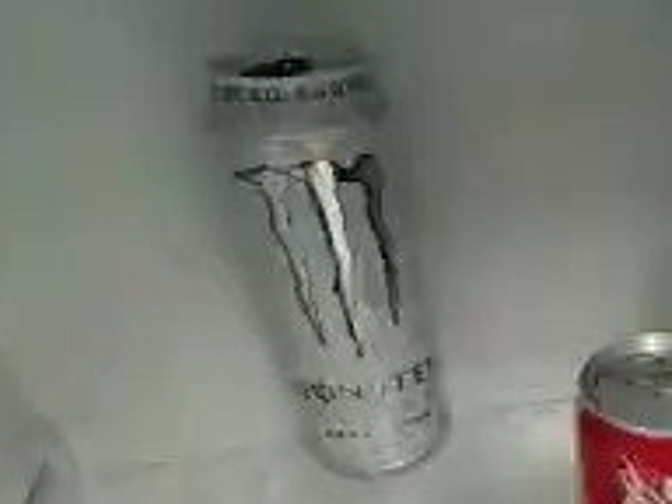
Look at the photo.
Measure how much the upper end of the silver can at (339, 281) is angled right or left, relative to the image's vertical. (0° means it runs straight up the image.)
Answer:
15° left
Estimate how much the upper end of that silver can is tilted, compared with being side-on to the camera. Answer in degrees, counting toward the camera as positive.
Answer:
25
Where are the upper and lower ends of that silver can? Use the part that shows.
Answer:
(281, 57) and (389, 471)
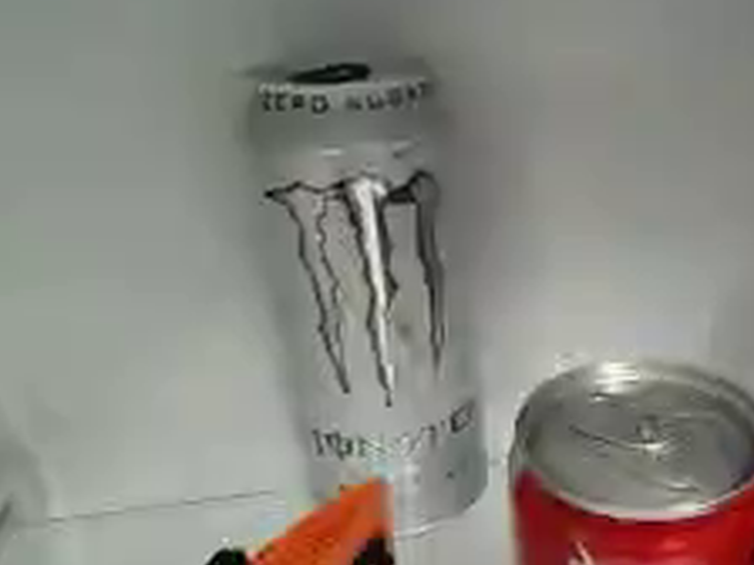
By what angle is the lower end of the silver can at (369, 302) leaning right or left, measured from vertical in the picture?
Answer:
9° right
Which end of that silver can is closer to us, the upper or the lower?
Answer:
Upper
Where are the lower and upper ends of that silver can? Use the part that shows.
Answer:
(405, 528) and (331, 63)
